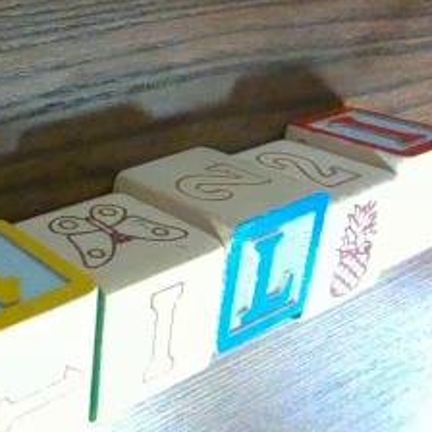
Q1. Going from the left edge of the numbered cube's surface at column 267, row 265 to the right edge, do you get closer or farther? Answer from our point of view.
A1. farther

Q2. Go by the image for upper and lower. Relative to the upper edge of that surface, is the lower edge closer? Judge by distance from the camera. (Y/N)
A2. N

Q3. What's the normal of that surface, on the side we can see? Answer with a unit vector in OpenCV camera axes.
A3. x=0.78, y=0.35, z=-0.52

